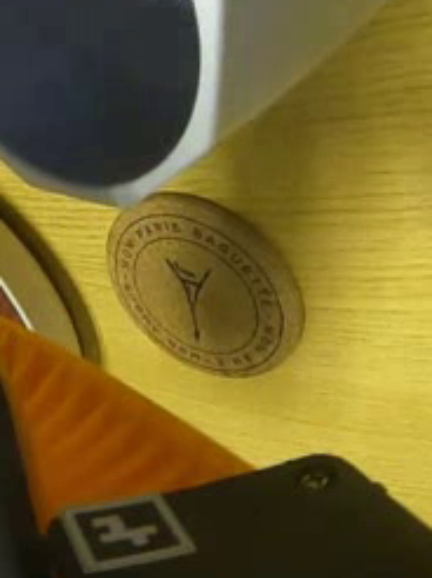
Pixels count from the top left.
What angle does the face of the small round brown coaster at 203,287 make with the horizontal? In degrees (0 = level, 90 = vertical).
1 deg

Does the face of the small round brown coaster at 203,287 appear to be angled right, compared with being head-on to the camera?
No

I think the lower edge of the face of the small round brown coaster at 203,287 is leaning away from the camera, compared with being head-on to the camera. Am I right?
Yes

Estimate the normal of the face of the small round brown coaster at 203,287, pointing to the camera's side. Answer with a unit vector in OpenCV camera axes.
(-0.59, 0.51, -0.62)

